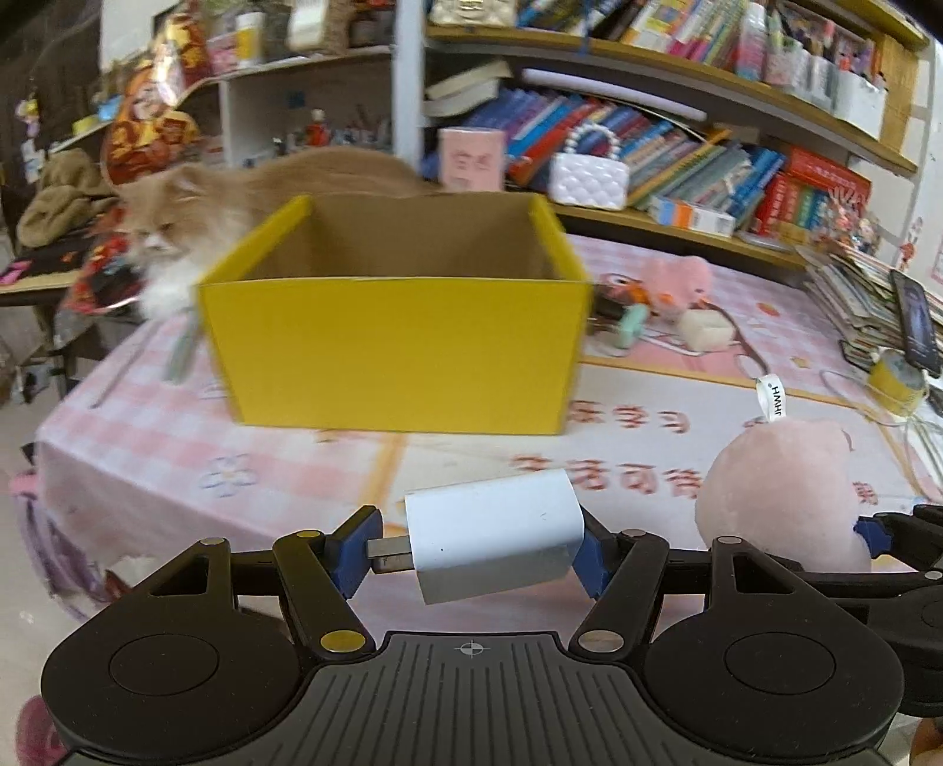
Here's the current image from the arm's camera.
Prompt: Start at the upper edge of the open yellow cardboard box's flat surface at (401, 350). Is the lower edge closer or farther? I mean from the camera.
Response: farther

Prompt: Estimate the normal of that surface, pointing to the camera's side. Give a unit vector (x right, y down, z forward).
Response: [0.00, 0.63, -0.78]

